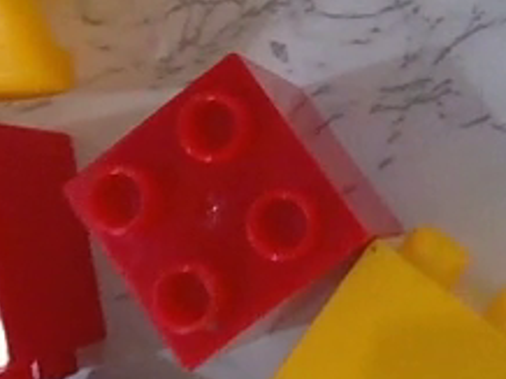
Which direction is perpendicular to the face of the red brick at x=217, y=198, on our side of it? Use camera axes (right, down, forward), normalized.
[-0.25, 0.03, -0.97]

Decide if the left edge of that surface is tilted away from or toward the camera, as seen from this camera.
Away.

